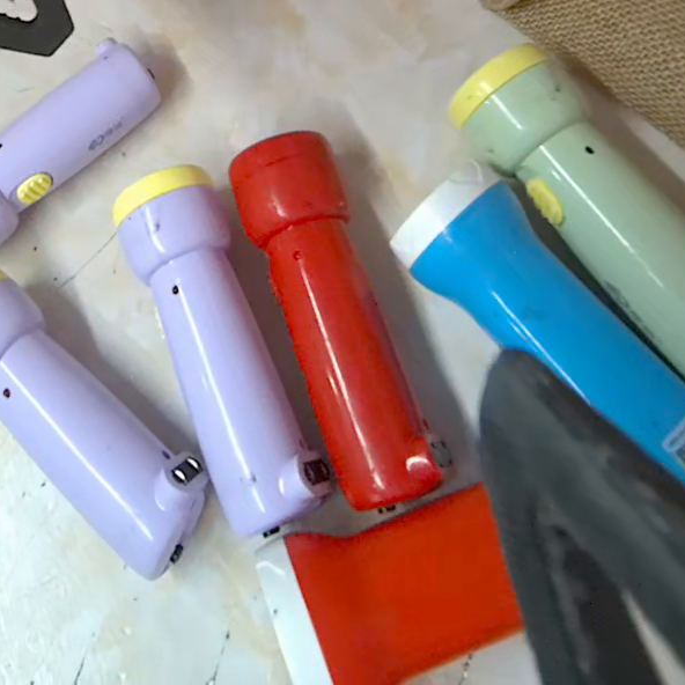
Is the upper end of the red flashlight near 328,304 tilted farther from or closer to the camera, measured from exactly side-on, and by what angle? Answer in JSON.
{"direction": "farther", "degrees": 10}
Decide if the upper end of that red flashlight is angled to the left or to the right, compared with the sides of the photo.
Left
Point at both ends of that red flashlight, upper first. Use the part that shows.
274,137 and 393,505
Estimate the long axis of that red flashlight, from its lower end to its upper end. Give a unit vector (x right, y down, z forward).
(-0.29, -0.95, 0.13)
